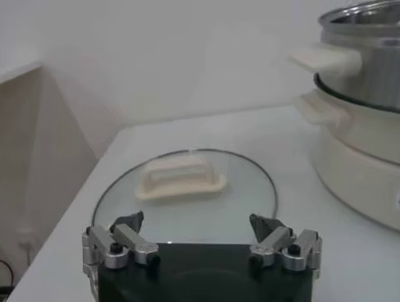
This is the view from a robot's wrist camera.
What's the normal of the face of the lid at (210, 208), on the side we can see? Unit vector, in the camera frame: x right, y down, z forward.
x=-0.15, y=-0.84, z=-0.51

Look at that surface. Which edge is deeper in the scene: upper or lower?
Upper

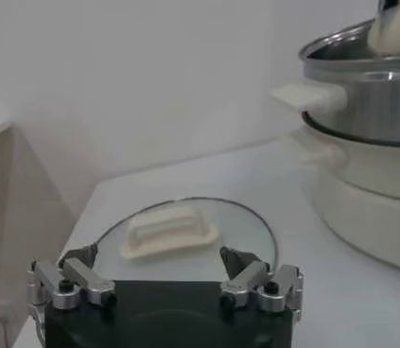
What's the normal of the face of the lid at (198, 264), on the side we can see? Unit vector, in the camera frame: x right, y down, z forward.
x=-0.21, y=-0.87, z=-0.44

